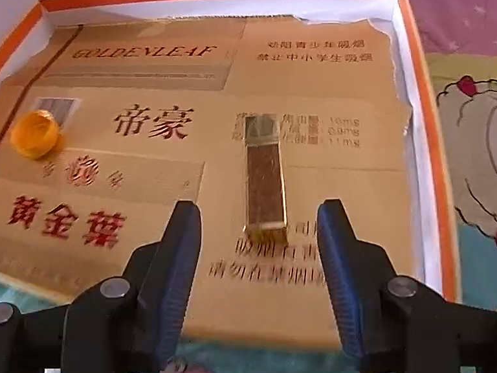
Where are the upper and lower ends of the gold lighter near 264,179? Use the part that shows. 261,114 and 267,245
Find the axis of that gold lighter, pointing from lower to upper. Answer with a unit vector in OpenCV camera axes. x=-0.02, y=-0.88, z=0.48
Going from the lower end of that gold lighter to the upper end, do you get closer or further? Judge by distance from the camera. Further.
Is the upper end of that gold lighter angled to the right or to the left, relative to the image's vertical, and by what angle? Left by 3°.
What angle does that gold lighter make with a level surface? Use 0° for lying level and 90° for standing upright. 4°.
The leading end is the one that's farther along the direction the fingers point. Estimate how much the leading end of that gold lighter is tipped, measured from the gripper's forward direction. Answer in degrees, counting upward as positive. 35
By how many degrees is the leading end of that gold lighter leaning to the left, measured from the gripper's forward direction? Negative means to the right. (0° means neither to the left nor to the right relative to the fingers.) 2
